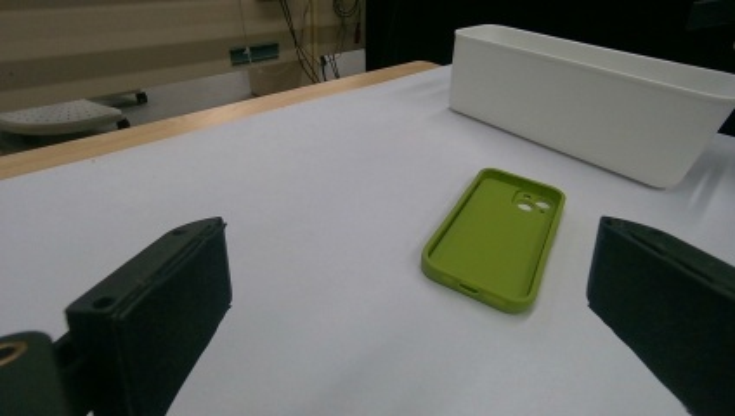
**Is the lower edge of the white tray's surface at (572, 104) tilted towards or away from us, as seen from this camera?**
away

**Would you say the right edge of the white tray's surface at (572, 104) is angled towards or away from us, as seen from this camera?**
towards

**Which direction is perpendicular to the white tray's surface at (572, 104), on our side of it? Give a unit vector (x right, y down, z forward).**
[-0.71, 0.43, -0.56]

